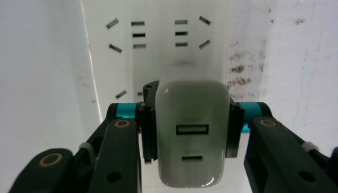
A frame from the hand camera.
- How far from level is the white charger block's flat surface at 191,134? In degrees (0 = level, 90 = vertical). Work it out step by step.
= Normal (right, down, forward): (0.01, 0.24, -0.97)
Up: (0.11, 0.28, -0.95)
Result: 6°
